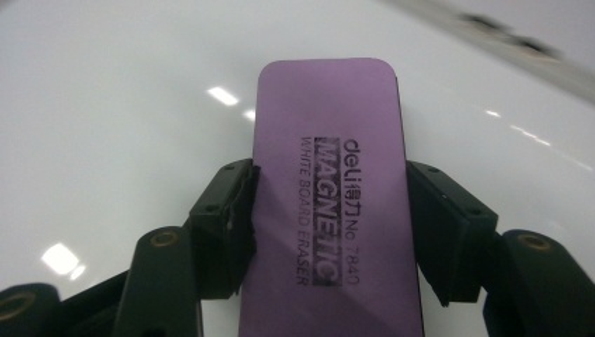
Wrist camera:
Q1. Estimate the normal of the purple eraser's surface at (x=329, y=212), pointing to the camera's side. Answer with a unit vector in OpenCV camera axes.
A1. [-0.06, -0.31, -0.95]

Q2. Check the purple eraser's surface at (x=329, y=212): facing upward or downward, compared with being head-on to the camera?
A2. up

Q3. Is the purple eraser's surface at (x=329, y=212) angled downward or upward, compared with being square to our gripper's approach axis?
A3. up

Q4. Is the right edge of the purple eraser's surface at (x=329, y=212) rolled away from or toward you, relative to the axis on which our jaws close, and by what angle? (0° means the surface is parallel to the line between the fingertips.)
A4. 4° toward

